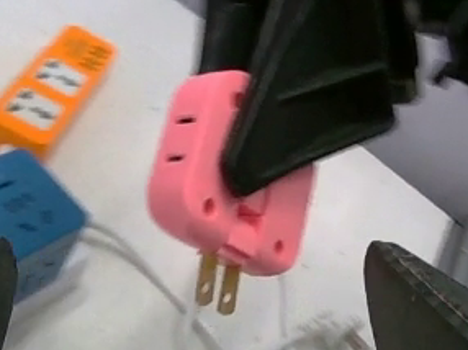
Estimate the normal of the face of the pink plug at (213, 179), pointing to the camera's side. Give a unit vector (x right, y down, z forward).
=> [0.77, -0.01, -0.64]
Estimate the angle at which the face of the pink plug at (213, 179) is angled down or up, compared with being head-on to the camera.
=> 0 deg
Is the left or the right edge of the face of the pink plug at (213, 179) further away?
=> the right edge
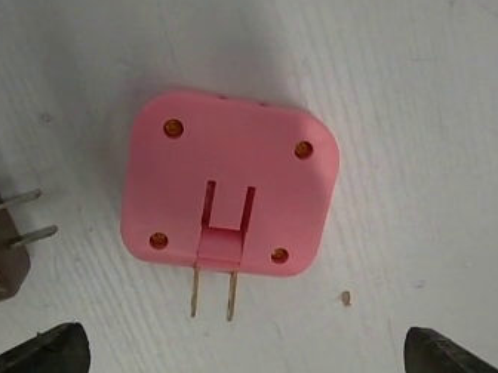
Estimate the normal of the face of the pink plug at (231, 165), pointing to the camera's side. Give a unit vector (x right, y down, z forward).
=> [0.11, 0.29, -0.95]
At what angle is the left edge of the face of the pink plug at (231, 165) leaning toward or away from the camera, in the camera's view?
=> 5 deg toward the camera
